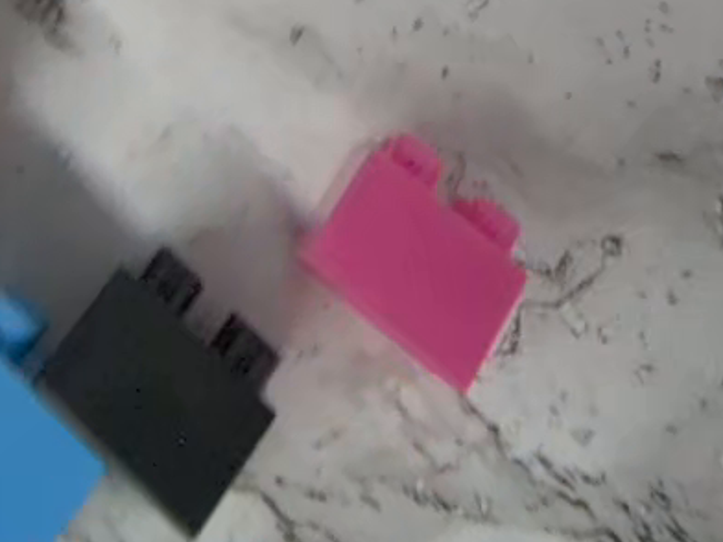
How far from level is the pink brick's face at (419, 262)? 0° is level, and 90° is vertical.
7 deg
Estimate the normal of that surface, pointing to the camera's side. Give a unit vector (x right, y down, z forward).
[0.05, 0.11, -0.99]
